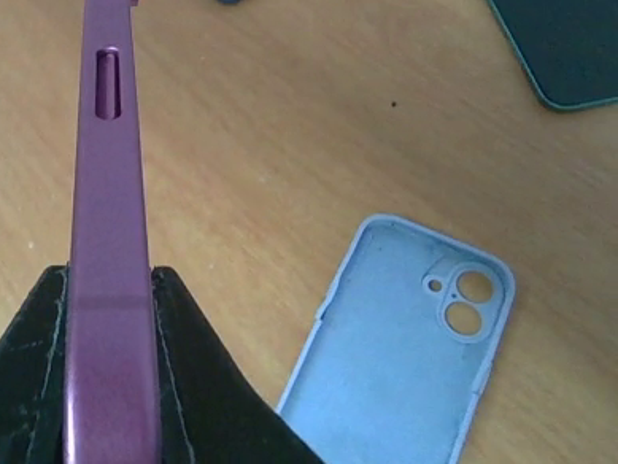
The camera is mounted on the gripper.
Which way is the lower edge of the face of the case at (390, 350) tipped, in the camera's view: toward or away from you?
Toward

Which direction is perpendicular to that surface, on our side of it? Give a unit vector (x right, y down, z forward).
[-0.03, -0.31, -0.95]

